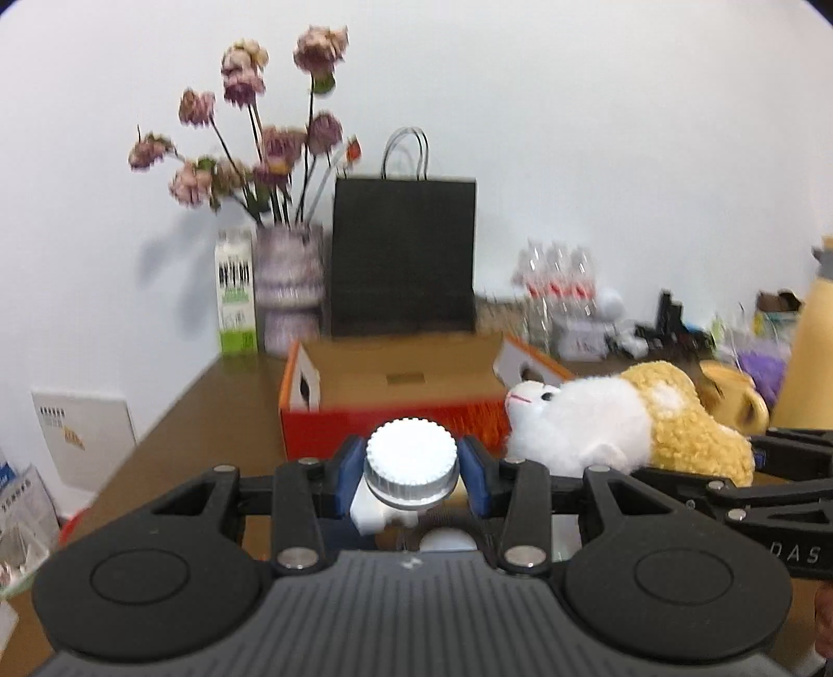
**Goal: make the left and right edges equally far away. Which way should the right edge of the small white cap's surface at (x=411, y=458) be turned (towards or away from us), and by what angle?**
turn it 2 degrees away from us

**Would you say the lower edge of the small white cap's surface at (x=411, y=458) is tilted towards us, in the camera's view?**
yes

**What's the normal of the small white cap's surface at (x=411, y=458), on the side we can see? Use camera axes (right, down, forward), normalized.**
x=-0.01, y=-0.80, z=-0.60

